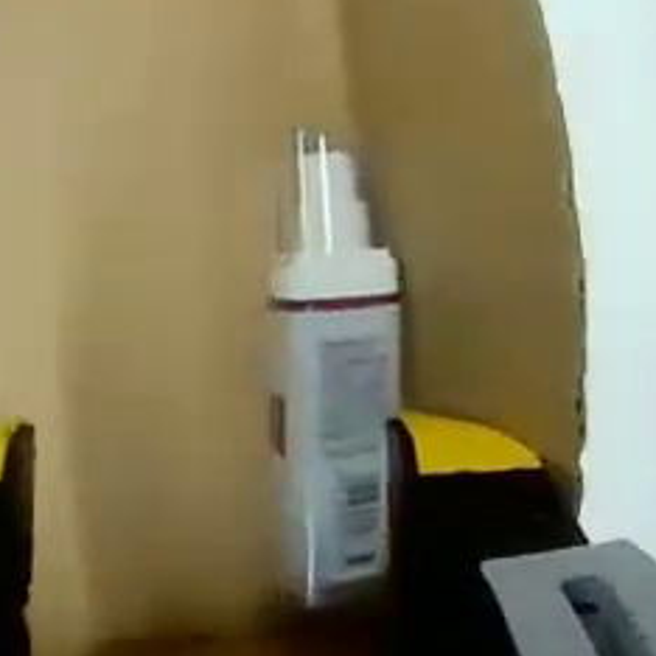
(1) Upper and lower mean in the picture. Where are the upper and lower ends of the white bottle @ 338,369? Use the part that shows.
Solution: 328,131 and 333,603
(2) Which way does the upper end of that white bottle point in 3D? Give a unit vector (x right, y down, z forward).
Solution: x=-0.03, y=-1.00, z=-0.05
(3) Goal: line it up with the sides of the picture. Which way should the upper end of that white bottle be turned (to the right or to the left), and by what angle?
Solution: turn it to the right by 1 deg
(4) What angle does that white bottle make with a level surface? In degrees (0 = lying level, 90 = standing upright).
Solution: 3 deg
